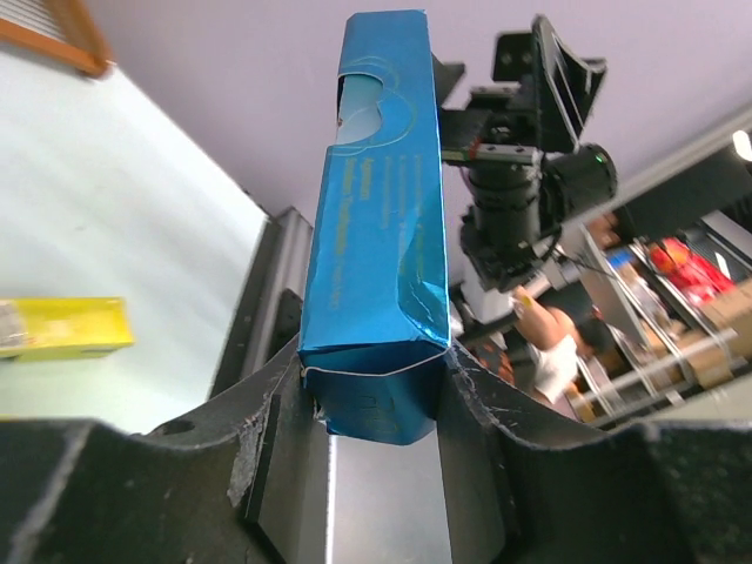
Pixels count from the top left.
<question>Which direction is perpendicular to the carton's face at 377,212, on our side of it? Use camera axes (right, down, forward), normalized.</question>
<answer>[-0.06, -0.58, -0.81]</answer>
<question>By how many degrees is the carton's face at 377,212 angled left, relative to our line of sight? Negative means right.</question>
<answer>4</answer>
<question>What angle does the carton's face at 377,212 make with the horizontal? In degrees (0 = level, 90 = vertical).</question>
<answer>60 degrees</answer>
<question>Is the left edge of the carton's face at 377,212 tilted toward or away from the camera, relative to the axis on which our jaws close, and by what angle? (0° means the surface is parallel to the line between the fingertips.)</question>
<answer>away by 2 degrees</answer>
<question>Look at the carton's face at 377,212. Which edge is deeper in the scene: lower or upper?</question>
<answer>upper</answer>
